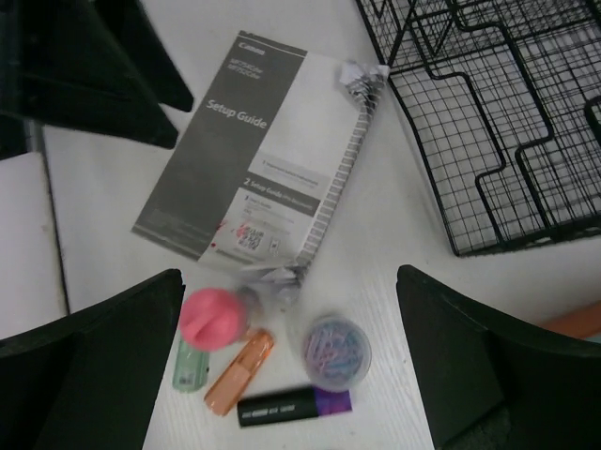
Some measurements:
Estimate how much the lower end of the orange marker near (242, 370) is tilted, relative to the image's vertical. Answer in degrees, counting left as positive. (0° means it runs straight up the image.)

35

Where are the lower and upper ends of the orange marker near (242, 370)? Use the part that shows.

(213, 411) and (268, 332)

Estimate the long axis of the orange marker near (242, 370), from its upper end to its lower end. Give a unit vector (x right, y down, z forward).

[-0.57, 0.79, -0.22]

